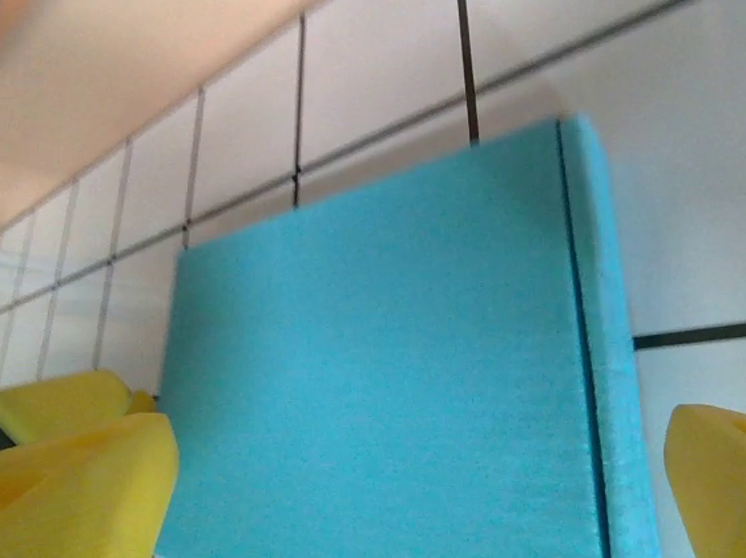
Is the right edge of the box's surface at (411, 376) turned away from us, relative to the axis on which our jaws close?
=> nope
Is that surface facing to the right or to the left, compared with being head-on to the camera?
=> to the left
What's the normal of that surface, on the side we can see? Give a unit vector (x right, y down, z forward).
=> x=-0.66, y=-0.18, z=-0.73
